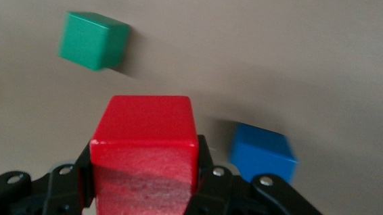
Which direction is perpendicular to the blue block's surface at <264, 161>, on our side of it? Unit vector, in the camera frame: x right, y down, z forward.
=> x=-0.22, y=0.31, z=-0.93
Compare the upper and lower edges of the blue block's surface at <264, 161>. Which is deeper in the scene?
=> The lower edge.
